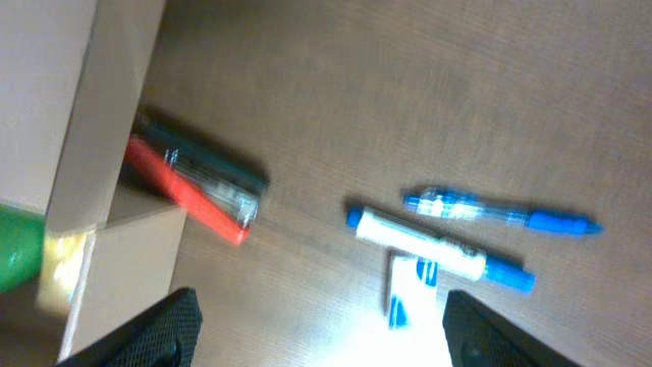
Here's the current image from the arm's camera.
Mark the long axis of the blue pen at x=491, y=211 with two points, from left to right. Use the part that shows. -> x=404, y=197 and x=602, y=230
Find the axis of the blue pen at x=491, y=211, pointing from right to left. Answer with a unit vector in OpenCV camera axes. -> [-0.99, -0.16, 0.03]
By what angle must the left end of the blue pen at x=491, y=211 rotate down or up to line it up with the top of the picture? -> Turn it down by 9 degrees
